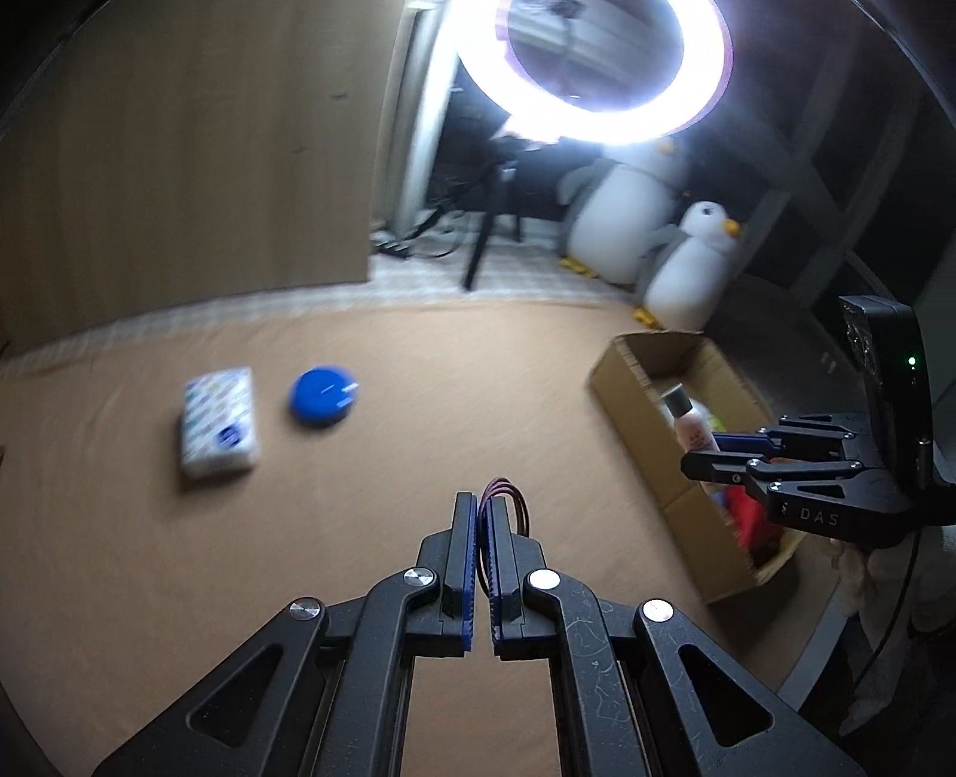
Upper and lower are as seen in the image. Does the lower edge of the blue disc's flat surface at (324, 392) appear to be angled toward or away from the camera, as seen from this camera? toward
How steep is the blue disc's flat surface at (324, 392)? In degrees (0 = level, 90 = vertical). 2 deg
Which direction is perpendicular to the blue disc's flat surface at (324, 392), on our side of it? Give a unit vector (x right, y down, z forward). x=0.27, y=-0.62, z=-0.74
